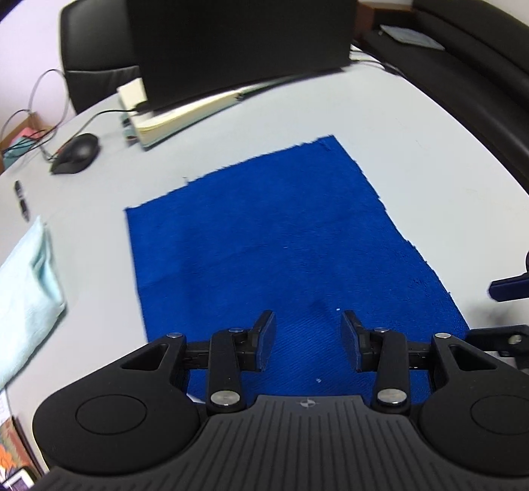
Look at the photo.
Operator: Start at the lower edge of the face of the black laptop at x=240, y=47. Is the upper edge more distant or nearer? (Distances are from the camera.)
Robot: nearer
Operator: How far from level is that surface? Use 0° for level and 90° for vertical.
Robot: 89°
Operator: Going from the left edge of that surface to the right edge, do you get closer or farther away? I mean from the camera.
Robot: farther away
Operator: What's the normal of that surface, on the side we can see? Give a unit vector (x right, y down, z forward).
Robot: [0.43, 0.76, -0.49]
